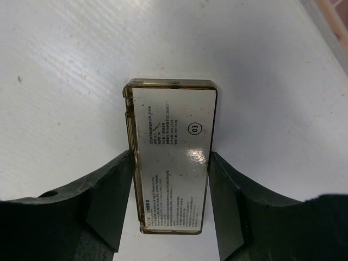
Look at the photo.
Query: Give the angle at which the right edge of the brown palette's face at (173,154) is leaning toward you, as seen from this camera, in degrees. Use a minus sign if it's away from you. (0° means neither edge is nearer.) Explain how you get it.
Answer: Normal (right, down, forward): (-0.02, 0.50, -0.87)
Result: 2
